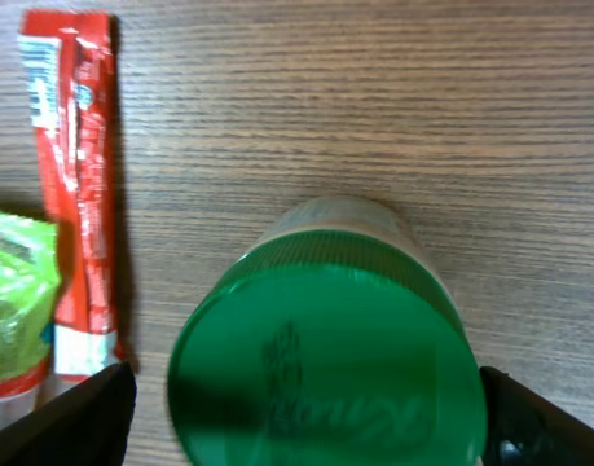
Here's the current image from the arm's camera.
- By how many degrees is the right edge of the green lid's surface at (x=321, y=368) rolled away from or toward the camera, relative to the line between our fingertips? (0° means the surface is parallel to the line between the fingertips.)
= toward by 8 degrees
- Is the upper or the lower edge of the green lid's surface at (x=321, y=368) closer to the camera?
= upper
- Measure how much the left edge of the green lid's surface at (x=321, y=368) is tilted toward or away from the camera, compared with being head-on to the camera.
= away by 7 degrees
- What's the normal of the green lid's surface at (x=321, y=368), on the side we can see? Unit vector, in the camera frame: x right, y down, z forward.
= x=-0.16, y=0.19, z=-0.97
